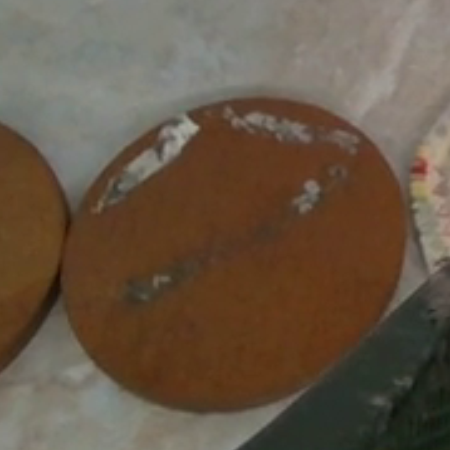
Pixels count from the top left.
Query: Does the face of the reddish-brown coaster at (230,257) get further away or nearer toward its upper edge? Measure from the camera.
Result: further away
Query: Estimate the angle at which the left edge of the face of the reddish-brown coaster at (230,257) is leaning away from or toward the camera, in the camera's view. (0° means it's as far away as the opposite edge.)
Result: 7° away from the camera
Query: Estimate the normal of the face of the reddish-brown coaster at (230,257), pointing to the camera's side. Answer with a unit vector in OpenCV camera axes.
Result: (-0.11, -0.36, -0.92)
